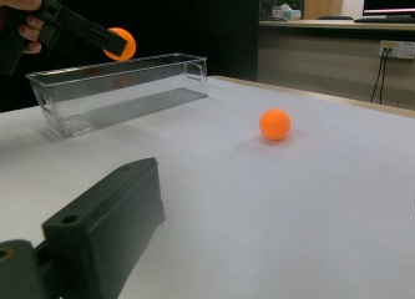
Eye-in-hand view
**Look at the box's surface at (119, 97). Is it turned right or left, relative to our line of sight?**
right

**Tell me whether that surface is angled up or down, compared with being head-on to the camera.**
down

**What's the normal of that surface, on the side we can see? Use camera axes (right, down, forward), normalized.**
[0.64, 0.37, -0.67]

